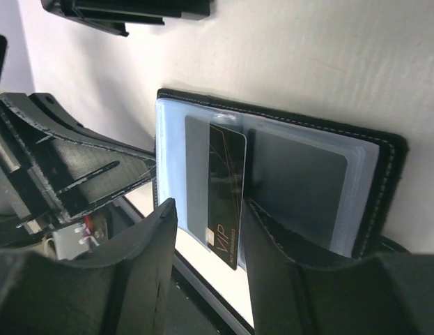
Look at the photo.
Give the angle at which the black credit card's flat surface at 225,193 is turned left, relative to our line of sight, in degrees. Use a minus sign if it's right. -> 51
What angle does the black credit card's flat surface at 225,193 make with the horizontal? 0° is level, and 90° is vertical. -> 7°
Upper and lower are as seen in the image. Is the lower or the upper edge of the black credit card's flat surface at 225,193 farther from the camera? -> lower
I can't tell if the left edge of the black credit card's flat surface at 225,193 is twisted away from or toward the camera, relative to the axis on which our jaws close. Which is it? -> away
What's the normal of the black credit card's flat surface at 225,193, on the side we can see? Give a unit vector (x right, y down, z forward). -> (-0.77, 0.18, -0.61)
